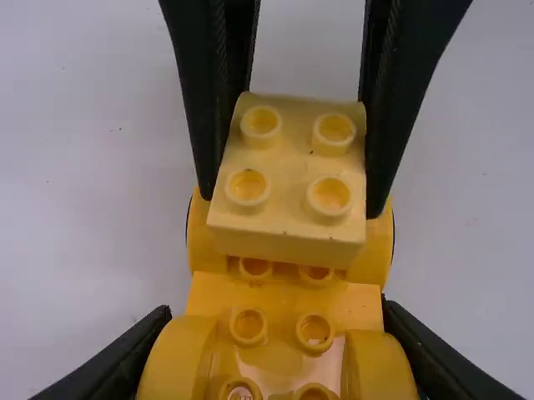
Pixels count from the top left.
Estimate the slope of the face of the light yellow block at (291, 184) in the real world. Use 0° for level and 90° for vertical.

11 degrees

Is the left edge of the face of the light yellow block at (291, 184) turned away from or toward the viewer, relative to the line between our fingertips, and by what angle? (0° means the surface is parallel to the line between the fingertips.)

2 degrees away

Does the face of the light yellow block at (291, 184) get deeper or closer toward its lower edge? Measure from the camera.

closer

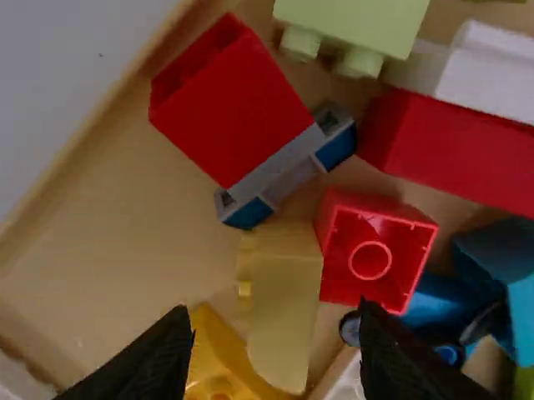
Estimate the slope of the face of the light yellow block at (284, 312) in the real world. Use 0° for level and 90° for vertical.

3 degrees

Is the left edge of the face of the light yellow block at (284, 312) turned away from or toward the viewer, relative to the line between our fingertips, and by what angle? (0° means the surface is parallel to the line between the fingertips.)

1 degree away

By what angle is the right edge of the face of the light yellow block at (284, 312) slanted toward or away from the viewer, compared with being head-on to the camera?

0 degrees

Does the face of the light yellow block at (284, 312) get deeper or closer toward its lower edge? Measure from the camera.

deeper

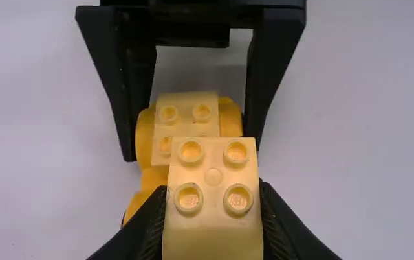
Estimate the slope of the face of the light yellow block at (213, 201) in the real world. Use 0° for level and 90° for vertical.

1 degree

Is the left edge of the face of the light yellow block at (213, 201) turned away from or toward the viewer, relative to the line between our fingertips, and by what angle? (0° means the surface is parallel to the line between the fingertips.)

2 degrees away

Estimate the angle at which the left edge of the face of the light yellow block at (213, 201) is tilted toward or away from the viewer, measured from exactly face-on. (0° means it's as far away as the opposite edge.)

2 degrees away

